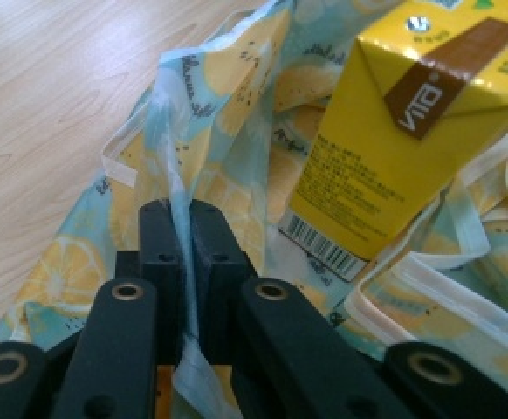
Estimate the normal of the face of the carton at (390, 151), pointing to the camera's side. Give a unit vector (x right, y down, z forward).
(-0.61, 0.61, -0.51)
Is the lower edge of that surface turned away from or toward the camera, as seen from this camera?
Away
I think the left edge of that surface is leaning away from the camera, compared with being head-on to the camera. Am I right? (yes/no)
Yes
